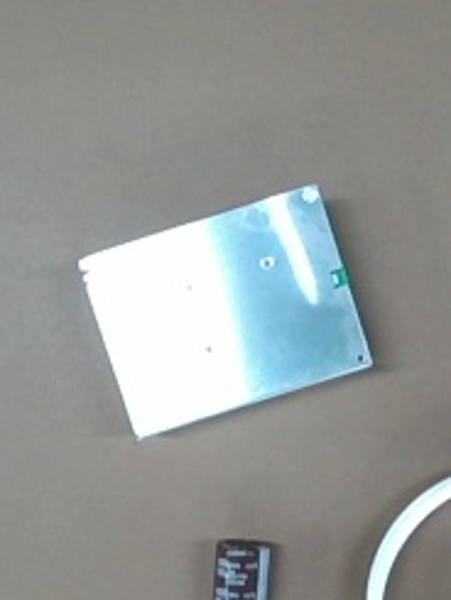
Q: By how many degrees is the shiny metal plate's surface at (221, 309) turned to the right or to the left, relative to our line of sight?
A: Left by 5°
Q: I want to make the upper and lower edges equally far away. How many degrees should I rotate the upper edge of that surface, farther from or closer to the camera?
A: Turn it closer to the camera by 2°
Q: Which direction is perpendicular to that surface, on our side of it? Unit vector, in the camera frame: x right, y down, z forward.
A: x=-0.09, y=-0.04, z=-1.00
